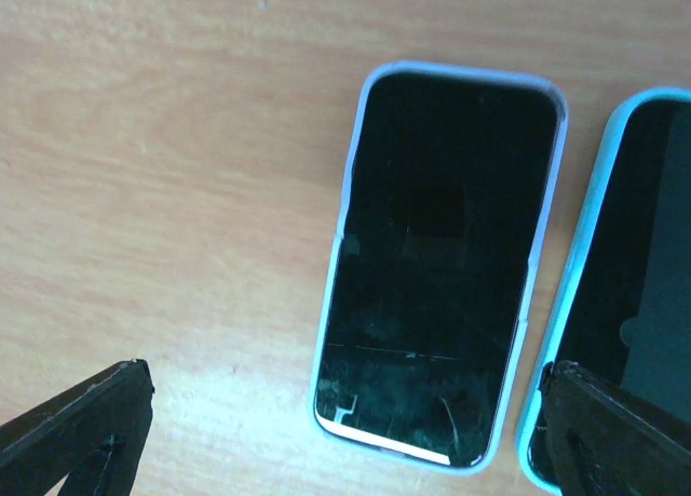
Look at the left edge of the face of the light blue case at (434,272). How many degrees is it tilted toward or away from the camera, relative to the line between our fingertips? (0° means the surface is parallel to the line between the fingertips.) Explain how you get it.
Normal (right, down, forward): x=-0.16, y=0.08, z=-0.98
Line between the fingertips: x=1.00, y=0.00, z=0.00
Result: away by 9 deg
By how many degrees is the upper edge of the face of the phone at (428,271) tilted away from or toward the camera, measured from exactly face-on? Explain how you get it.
Normal (right, down, forward): x=-0.17, y=0.08, z=-0.98
Result: toward by 8 deg
